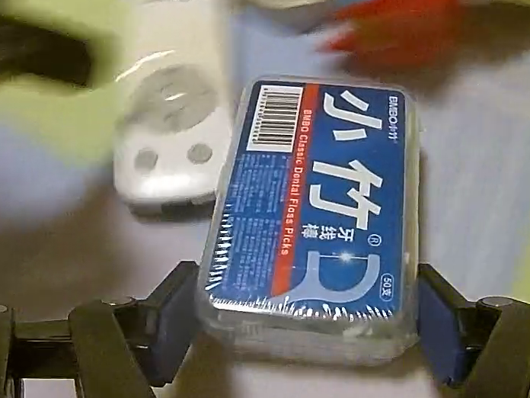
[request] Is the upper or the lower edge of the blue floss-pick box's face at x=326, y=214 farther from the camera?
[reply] The upper edge
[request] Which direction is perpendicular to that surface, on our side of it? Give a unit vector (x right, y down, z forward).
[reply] x=-0.07, y=-0.55, z=-0.83
